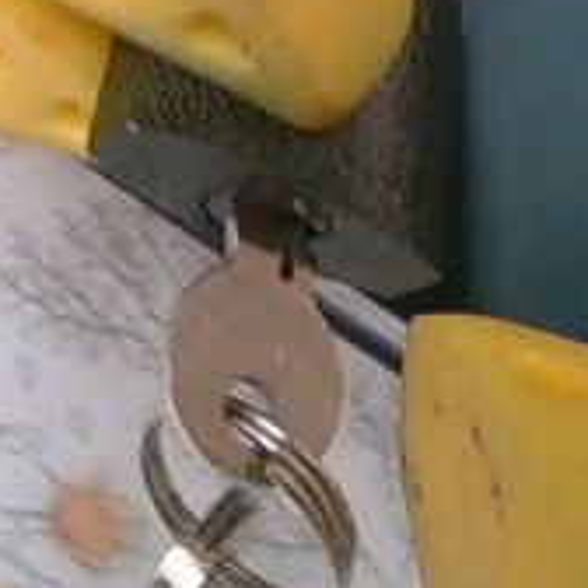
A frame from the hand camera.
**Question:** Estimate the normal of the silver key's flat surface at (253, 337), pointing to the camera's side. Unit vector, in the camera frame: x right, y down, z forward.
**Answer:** [0.46, -0.28, -0.84]

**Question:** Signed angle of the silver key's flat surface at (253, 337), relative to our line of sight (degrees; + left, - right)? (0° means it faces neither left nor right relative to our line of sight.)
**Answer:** -27

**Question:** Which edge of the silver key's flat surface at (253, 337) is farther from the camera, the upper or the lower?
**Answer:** Upper

